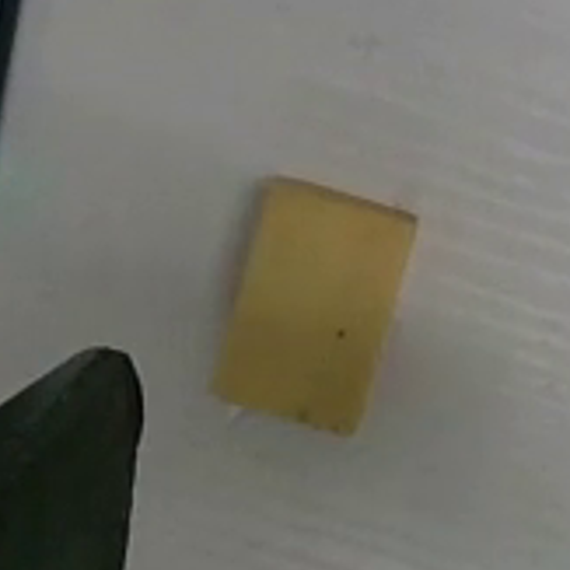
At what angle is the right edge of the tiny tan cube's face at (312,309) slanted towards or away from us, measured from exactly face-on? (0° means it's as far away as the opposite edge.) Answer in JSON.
{"direction": "towards", "degrees": 6}
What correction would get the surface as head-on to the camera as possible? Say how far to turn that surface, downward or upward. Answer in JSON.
{"turn": "up", "degrees": 7}
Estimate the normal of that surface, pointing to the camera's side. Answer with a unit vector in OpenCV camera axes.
[-0.12, 0.10, -0.99]
